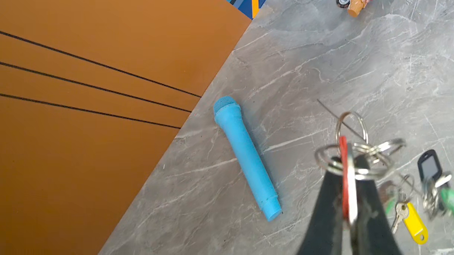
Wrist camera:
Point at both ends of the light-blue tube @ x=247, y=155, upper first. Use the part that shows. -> x=221, y=97 and x=275, y=217
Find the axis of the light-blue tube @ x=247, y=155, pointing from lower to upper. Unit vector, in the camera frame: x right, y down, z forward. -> (-0.39, -0.77, 0.51)
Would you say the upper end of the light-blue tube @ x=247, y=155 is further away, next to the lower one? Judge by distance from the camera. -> Yep.
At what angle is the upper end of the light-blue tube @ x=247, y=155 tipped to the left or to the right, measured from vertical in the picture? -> 24° left.
